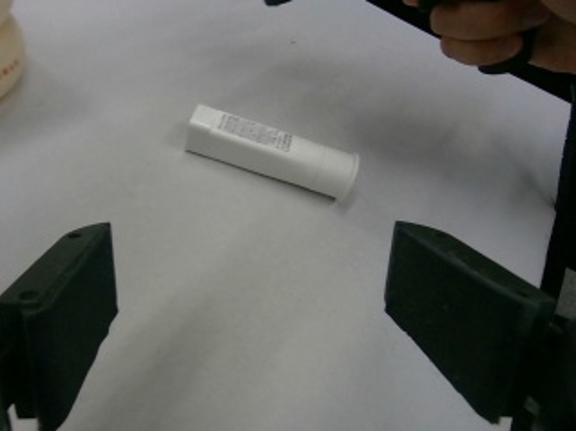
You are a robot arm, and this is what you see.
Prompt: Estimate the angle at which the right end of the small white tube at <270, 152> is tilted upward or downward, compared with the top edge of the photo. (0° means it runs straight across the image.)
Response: down by 18 degrees

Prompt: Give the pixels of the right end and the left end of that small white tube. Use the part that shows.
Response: <354, 180> and <188, 125>

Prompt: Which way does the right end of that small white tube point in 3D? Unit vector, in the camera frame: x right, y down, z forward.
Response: [0.94, 0.32, 0.10]

